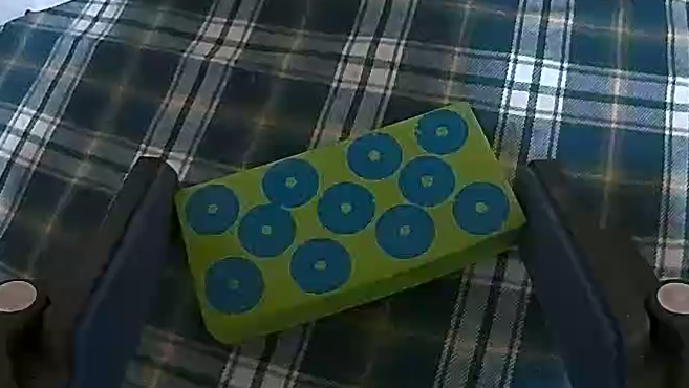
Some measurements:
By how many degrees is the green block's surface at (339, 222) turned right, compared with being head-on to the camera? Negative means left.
-6
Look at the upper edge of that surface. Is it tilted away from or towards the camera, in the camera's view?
Away.
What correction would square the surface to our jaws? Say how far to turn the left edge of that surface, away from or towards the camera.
Turn it 6° towards the camera.
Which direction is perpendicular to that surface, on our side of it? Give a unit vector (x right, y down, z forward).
x=-0.10, y=-0.38, z=-0.92
